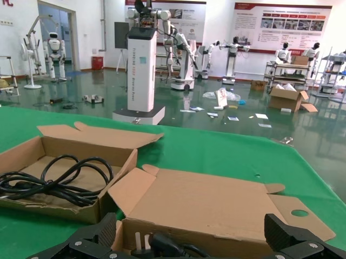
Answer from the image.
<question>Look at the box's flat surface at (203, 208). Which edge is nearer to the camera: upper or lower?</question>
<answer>Lower.</answer>
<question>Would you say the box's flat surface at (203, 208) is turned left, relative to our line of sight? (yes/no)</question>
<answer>No.</answer>
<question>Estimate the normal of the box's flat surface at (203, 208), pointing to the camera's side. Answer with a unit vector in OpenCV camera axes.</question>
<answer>(0.12, -0.98, -0.14)</answer>
